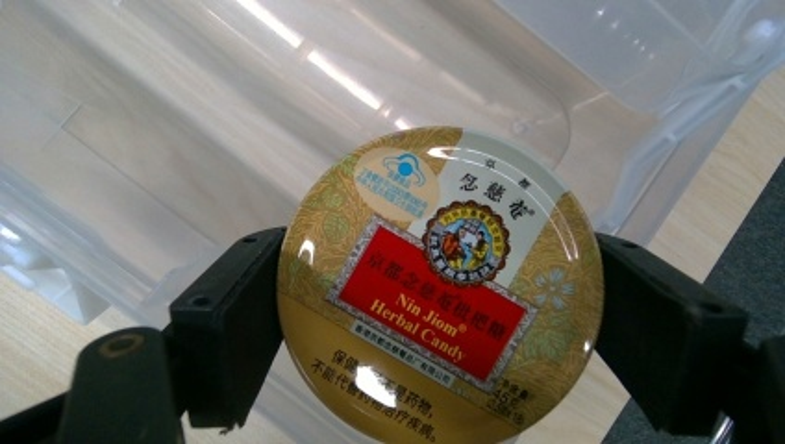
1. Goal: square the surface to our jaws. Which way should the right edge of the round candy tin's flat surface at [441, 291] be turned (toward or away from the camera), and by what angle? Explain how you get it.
Normal (right, down, forward): x=-0.02, y=0.00, z=-1.00
Line between the fingertips: x=1.00, y=0.01, z=0.01
Result: turn it 2 degrees away from the camera
